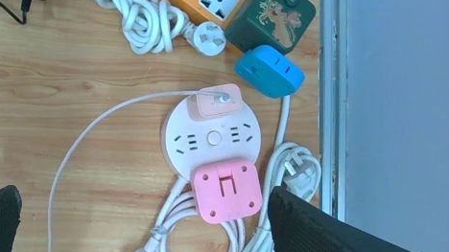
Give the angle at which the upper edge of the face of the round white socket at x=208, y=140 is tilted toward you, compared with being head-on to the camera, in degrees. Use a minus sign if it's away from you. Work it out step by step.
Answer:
Normal (right, down, forward): [0.30, -0.08, -0.95]
Result: -3
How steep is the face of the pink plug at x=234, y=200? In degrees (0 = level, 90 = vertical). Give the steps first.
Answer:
Normal (right, down, forward): [0.29, -0.09, -0.95]
Up: [0.30, -0.08, -0.95]
Result: 1°.
